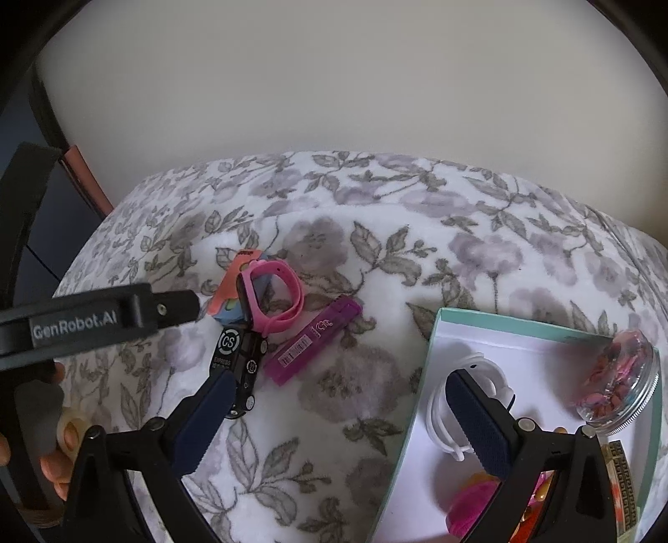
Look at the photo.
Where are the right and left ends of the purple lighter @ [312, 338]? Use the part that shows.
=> [353, 298] and [270, 378]
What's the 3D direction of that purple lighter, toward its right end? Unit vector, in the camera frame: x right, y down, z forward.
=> (0.70, -0.63, 0.34)
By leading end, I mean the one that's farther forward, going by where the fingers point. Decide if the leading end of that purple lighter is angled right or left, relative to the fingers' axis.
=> Right
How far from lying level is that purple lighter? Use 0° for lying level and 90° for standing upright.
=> 1°
